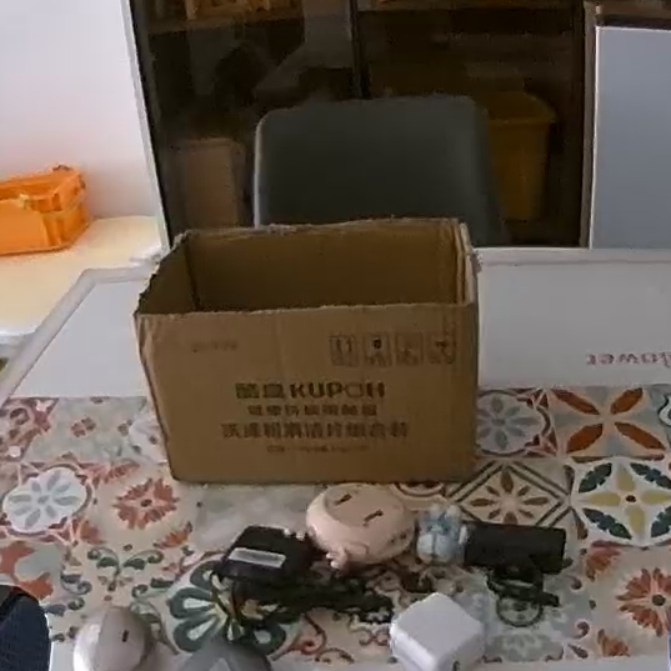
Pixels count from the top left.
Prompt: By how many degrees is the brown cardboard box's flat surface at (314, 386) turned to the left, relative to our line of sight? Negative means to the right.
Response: 8

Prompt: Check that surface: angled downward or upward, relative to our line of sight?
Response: down

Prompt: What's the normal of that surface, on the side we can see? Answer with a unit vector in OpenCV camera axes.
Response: (-0.09, 0.53, -0.85)

